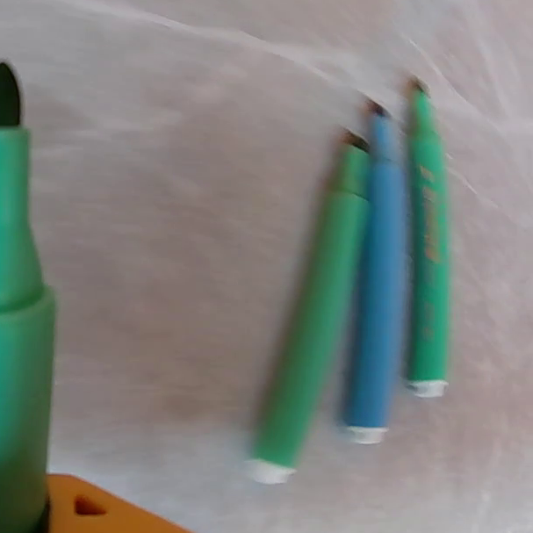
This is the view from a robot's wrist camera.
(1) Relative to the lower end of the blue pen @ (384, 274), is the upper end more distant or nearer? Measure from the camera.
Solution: More distant.
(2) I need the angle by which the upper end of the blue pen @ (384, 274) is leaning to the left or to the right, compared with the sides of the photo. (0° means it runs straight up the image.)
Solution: To the right by 3°.
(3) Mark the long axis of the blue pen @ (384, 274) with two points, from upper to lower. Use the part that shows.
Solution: (382, 103) and (362, 443)
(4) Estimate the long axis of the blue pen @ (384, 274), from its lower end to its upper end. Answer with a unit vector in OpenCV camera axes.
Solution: (0.08, -0.98, 0.19)
